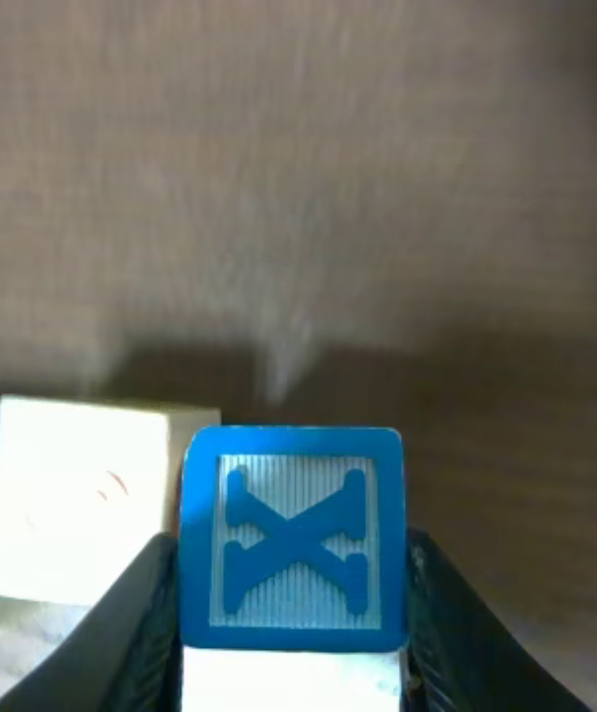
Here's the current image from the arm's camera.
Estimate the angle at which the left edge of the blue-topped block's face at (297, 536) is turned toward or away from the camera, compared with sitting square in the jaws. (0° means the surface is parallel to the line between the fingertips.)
0 degrees
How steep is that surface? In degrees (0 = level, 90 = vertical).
19 degrees
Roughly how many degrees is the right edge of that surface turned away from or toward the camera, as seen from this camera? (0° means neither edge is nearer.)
away by 1 degree
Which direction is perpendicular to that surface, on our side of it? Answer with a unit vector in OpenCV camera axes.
[0.02, -0.33, -0.94]
